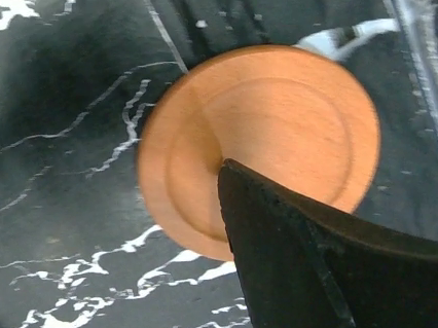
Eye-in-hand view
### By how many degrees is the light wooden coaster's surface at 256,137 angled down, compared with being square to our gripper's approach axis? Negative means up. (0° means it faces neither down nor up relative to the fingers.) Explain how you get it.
Normal (right, down, forward): x=0.24, y=0.46, z=-0.86
Fingers: x=-0.16, y=-0.83, z=0.53
Result: -29

